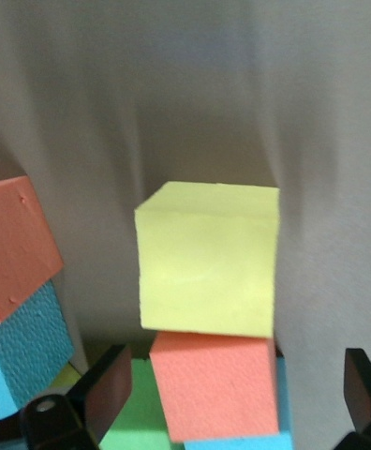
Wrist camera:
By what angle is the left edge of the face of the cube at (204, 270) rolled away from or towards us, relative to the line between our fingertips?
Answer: 1° away from us.
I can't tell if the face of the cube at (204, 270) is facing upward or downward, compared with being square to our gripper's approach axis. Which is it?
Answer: Downward.
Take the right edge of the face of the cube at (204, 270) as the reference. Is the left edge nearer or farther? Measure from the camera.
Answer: Farther.
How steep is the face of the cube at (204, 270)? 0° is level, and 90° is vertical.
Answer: 1°.
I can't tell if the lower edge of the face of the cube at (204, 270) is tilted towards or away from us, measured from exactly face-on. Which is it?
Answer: Away from us.
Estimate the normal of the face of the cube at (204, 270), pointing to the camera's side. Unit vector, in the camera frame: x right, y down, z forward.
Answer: x=-0.21, y=0.32, z=-0.92
